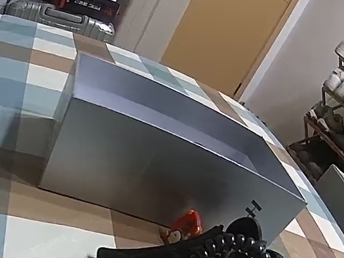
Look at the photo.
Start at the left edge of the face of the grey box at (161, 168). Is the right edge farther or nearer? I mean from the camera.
Farther
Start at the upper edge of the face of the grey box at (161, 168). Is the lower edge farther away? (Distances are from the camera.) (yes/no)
Yes
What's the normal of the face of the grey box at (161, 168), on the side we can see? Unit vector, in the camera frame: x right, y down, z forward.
x=0.19, y=0.46, z=-0.87
